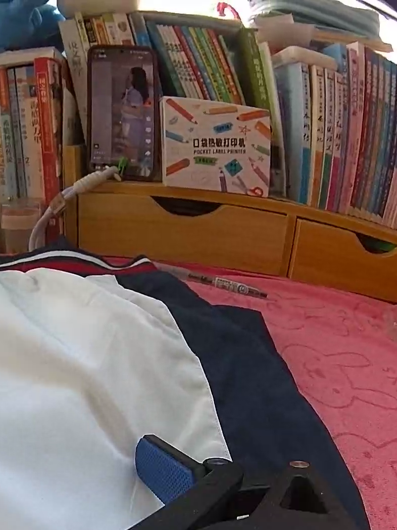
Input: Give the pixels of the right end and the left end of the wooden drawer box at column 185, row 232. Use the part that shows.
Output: column 291, row 249 and column 77, row 222
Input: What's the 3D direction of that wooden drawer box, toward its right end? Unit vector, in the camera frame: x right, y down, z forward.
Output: x=0.98, y=0.10, z=0.18
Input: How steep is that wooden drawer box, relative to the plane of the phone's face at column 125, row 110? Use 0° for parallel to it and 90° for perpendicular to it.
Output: 1 degree.
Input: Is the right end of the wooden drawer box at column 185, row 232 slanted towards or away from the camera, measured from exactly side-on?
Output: Away.
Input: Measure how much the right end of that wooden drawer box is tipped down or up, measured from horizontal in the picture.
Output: 7 degrees down.
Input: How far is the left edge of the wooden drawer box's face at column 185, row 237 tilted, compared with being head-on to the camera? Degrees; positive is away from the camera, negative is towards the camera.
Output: -7
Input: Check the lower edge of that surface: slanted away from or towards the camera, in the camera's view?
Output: Away.
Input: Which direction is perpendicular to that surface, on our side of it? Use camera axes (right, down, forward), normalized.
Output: x=0.15, y=0.28, z=-0.95
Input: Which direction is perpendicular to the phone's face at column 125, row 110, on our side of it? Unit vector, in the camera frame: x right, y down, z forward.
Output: x=0.15, y=0.15, z=-0.98
